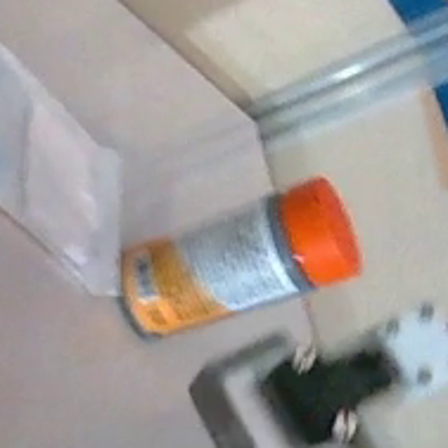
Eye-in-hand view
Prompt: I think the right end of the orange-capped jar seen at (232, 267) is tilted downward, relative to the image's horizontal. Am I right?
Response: no

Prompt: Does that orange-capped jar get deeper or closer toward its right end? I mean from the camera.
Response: closer

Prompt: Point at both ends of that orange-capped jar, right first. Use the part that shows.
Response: (351, 226) and (122, 305)

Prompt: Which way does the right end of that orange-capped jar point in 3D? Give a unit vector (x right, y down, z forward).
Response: x=0.90, y=-0.35, z=-0.28

